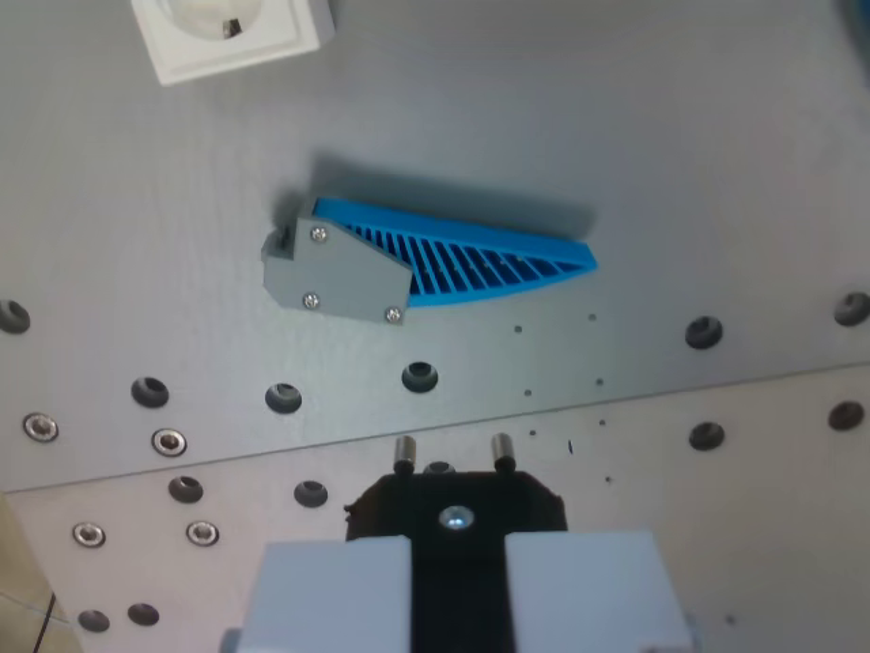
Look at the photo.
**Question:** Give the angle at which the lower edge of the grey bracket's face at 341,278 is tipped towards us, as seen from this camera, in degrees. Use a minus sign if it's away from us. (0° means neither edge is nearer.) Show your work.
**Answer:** Normal (right, down, forward): x=0.03, y=0.42, z=-0.91
Result: -22

